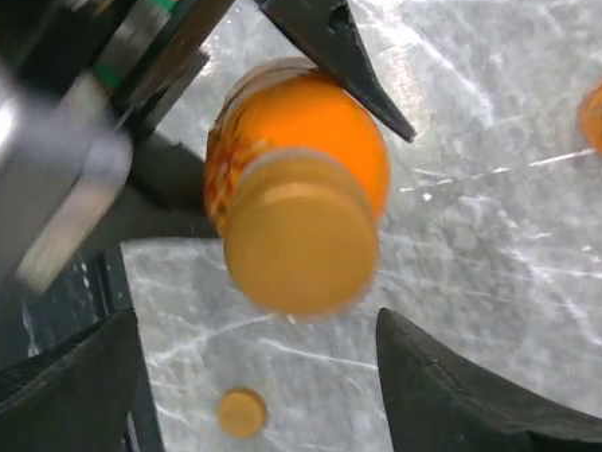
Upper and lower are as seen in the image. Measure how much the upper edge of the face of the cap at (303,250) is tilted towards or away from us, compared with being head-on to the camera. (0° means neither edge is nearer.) 26 deg towards us
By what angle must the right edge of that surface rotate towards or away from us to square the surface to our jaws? Turn it 3 deg away from us
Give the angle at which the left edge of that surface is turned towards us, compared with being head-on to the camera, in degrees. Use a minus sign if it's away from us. -1
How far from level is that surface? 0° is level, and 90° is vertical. 22 deg
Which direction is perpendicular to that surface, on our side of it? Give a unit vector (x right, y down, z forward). (-0.02, 0.40, -0.92)
